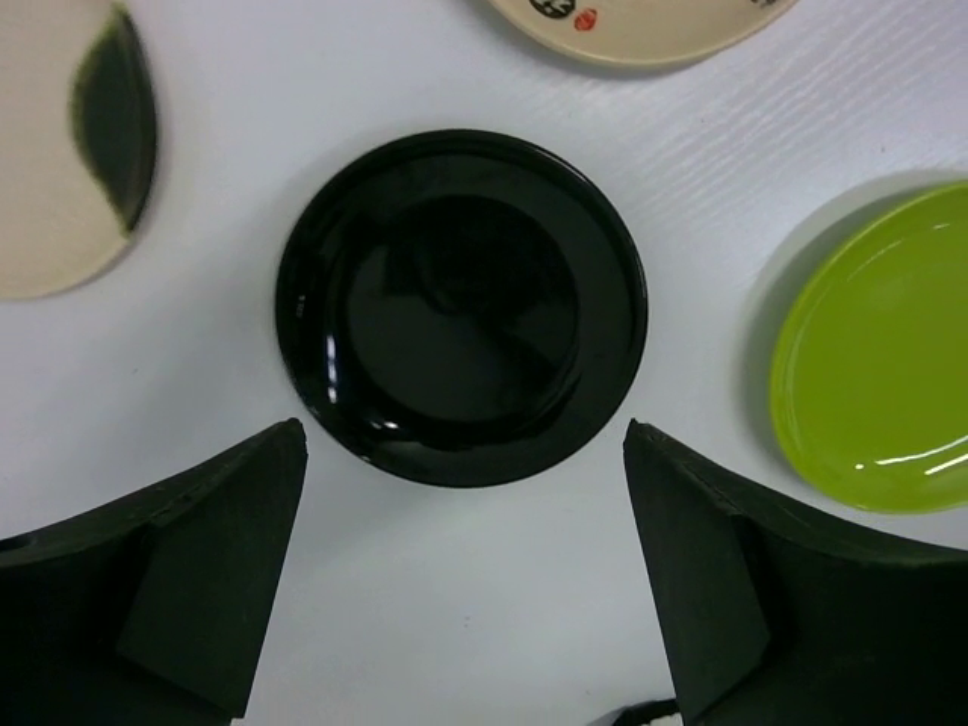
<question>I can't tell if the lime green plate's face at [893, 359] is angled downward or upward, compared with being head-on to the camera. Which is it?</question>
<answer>Down</answer>
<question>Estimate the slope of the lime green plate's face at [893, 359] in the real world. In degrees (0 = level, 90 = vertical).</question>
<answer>1 degree</answer>
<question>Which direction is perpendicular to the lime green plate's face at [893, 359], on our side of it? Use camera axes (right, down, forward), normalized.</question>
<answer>(0.01, 0.37, -0.93)</answer>
